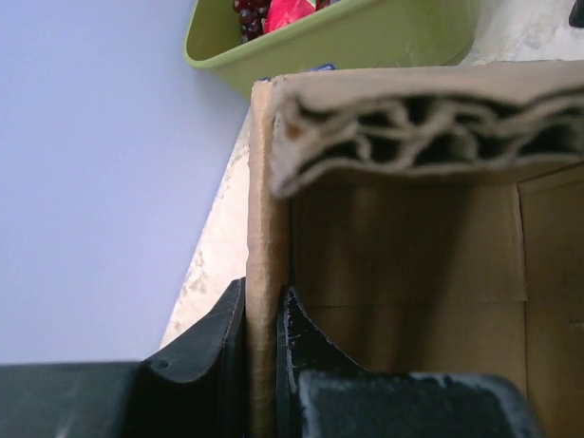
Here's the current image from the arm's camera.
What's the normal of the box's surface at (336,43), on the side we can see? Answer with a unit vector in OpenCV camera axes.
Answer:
[-0.05, 0.97, -0.23]
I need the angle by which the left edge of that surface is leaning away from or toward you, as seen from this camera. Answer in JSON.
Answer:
{"direction": "none", "degrees": 0}
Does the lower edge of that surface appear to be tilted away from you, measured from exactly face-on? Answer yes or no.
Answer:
yes
